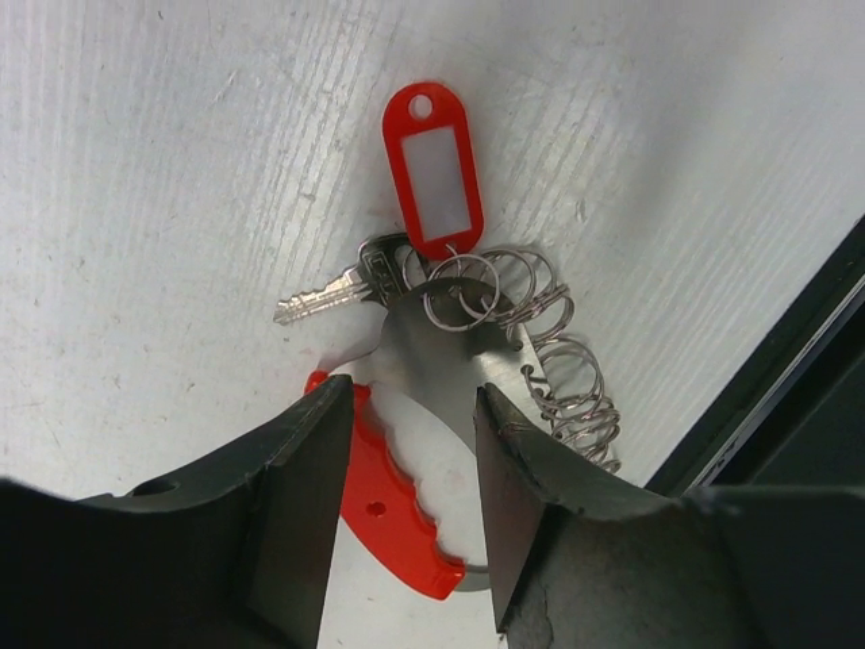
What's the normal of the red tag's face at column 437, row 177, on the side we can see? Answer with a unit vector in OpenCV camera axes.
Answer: (0.07, 0.45, -0.89)
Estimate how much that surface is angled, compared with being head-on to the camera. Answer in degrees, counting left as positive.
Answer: -5
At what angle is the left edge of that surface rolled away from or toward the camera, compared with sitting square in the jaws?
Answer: 5 degrees toward the camera
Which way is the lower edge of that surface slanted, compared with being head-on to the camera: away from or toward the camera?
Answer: away from the camera
